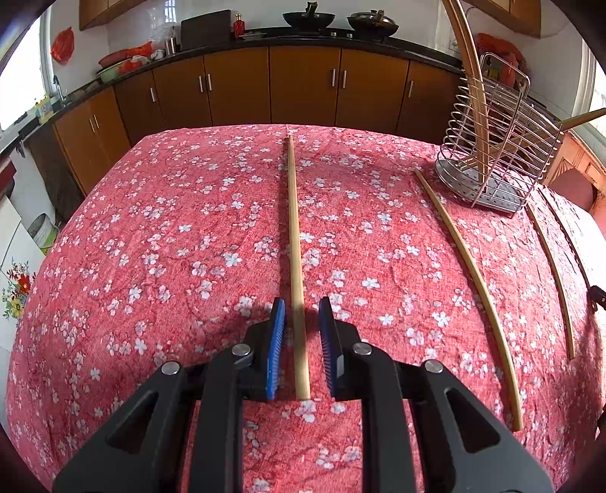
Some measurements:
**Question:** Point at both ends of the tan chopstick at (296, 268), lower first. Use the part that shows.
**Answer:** (303, 401) and (290, 134)

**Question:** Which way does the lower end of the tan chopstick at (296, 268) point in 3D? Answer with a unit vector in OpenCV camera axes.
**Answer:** [0.06, 0.78, -0.63]

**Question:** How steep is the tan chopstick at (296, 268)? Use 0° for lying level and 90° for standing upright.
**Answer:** 0°

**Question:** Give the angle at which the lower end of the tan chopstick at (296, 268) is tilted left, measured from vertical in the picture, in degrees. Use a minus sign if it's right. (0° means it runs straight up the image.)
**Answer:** -3

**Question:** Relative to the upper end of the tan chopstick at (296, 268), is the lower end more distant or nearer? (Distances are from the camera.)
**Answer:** nearer

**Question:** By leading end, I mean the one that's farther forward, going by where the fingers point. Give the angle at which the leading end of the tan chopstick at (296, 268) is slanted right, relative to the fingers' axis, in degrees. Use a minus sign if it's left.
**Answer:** -4

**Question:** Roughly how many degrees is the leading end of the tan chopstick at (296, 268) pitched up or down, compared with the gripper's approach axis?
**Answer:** up by 36°

